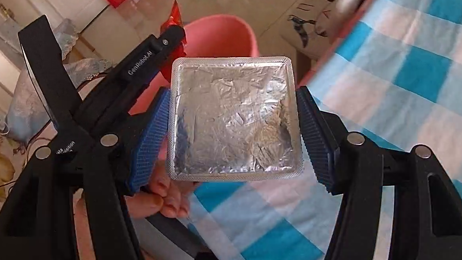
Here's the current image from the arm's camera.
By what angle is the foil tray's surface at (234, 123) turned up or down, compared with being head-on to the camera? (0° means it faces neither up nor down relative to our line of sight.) Up by 11 degrees.
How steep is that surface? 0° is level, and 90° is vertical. 32 degrees.
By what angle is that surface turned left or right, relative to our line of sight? Right by 1 degree.
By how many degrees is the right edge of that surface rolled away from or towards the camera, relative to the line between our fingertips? Away by 1 degree.
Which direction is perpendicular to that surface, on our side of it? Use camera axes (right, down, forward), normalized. [0.00, -0.16, -0.99]
